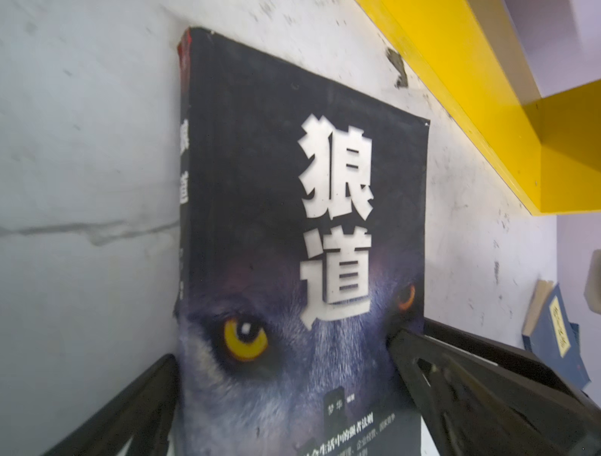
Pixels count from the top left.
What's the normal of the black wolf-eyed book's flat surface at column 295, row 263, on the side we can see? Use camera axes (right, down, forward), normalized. (0.54, -0.03, -0.84)
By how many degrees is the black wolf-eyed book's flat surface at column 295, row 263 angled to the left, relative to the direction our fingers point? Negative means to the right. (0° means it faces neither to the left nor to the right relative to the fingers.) -39
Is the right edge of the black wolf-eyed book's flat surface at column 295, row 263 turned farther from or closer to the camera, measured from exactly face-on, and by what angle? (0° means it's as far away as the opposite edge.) 32° farther
